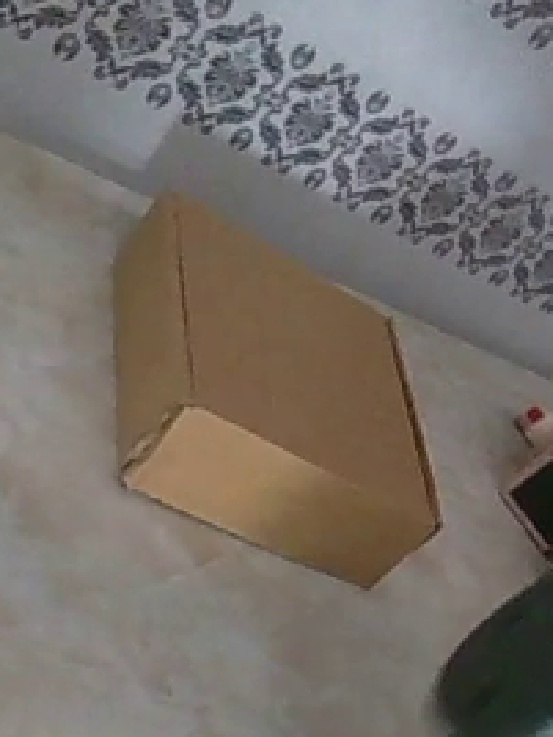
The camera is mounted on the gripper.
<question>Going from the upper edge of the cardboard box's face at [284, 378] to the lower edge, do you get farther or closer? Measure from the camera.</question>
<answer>Closer.</answer>
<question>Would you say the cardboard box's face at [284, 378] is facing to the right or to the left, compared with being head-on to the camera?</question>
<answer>To the right.</answer>
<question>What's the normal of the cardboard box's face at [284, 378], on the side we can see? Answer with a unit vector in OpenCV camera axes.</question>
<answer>[0.62, -0.63, -0.47]</answer>
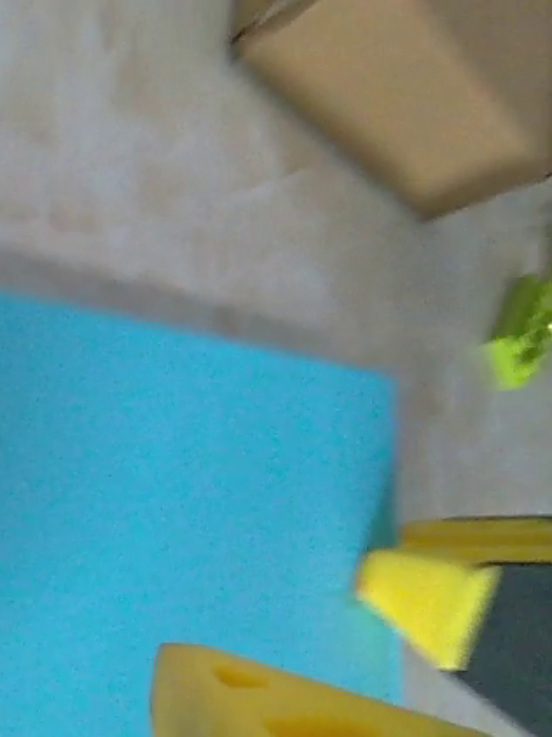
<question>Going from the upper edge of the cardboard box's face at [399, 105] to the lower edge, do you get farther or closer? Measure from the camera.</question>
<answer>Farther.</answer>
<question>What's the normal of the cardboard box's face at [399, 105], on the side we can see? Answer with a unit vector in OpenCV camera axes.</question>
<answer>[-0.01, 0.93, -0.36]</answer>
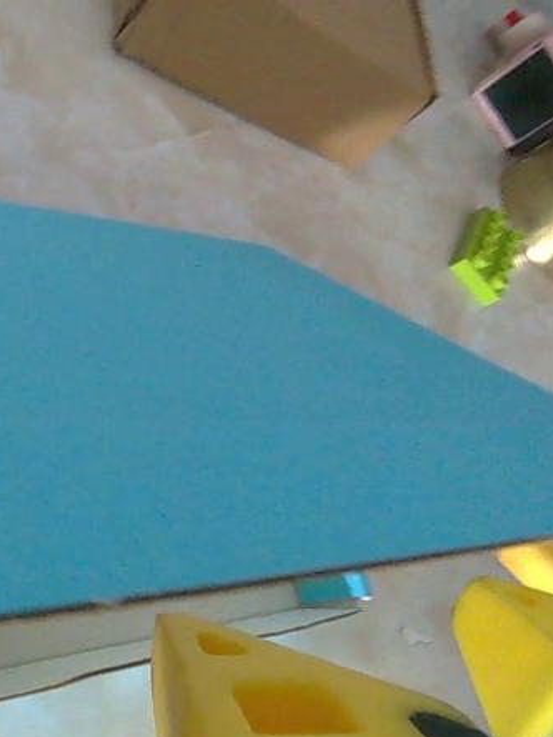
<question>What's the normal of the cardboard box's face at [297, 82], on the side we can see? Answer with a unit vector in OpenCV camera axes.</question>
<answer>[0.14, 0.87, -0.47]</answer>
